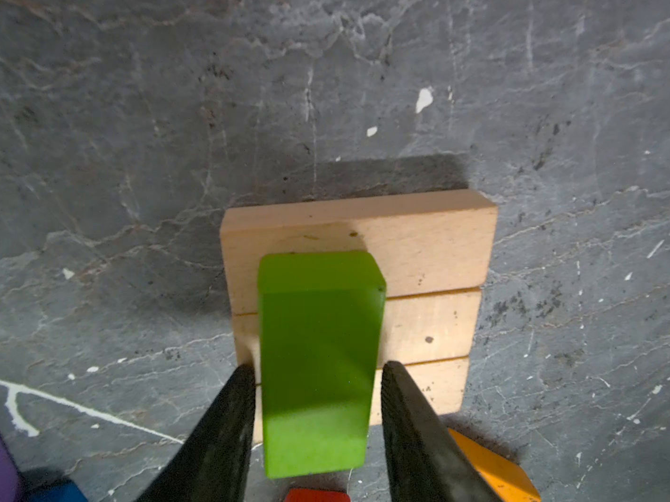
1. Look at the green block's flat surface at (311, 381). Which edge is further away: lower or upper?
the lower edge
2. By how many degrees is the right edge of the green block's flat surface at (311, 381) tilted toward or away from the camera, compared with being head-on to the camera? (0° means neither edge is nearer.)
away from the camera by 8°
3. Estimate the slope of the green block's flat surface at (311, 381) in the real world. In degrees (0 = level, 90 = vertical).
2°
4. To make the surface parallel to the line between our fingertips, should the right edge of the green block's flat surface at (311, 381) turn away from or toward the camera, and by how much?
turn it toward the camera by 5°
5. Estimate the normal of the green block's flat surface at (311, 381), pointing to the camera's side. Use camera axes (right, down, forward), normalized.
[0.15, 0.48, -0.87]
